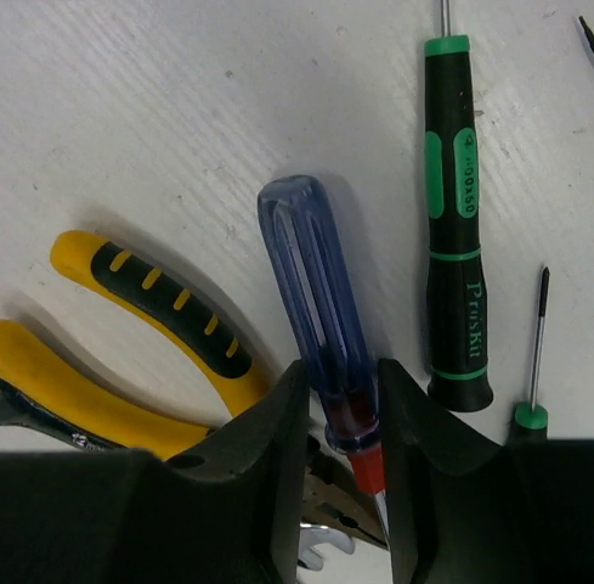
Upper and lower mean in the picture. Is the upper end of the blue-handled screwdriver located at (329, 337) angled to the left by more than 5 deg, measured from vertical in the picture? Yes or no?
Yes.
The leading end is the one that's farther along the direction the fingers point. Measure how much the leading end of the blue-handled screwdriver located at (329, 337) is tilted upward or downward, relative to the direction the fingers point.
65 deg up.
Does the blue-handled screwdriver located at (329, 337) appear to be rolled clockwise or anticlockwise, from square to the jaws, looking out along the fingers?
Anticlockwise.
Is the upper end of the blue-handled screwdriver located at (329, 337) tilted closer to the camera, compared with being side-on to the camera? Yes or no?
Yes.
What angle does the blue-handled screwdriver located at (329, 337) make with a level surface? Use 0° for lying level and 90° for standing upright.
4 deg.
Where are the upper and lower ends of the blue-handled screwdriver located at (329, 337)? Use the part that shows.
(286, 177) and (374, 505)
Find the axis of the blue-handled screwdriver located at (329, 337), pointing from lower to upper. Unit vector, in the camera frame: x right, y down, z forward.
(-0.26, -0.90, -0.35)
